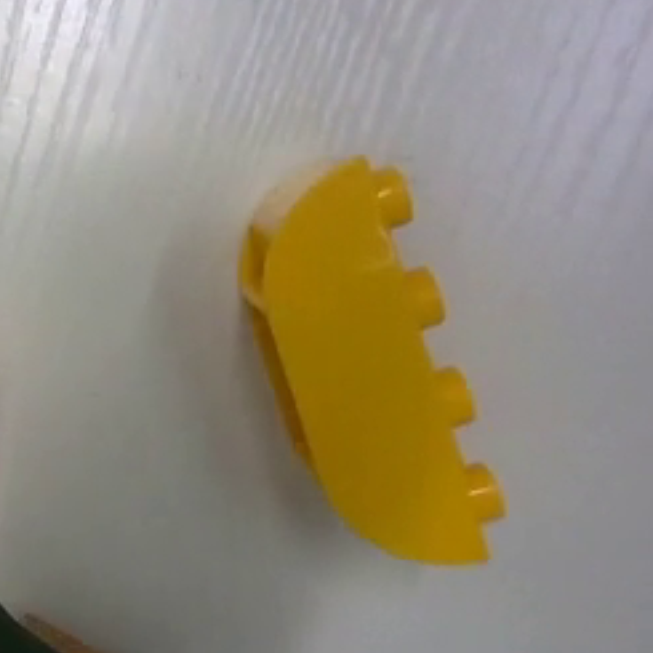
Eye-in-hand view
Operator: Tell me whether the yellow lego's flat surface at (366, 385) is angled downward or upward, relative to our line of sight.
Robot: down
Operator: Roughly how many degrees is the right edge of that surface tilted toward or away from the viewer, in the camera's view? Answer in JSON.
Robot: {"direction": "away", "degrees": 14}
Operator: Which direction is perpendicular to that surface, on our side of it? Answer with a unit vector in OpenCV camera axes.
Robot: [0.21, 0.10, -0.97]
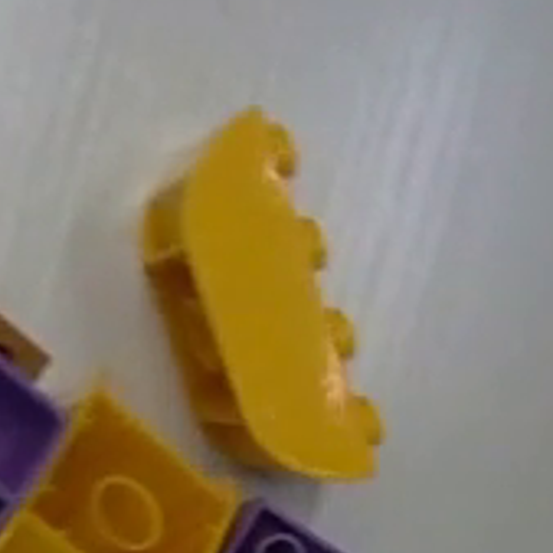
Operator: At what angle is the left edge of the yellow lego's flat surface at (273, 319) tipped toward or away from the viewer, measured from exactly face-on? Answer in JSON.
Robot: {"direction": "toward", "degrees": 20}
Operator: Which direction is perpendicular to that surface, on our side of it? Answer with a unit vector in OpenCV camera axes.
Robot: [0.35, -0.11, -0.93]
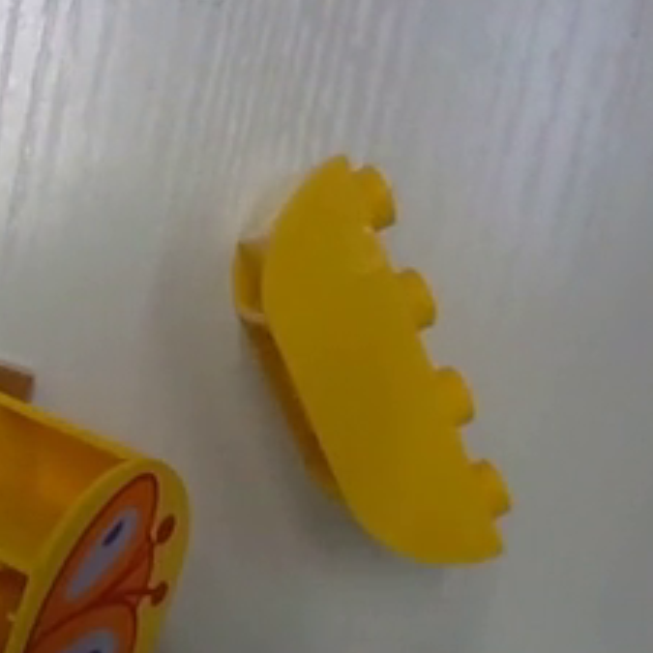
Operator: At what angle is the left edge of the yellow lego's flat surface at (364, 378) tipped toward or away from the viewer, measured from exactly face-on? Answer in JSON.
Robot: {"direction": "toward", "degrees": 16}
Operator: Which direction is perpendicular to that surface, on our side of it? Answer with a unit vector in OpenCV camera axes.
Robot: [0.24, 0.04, -0.97]
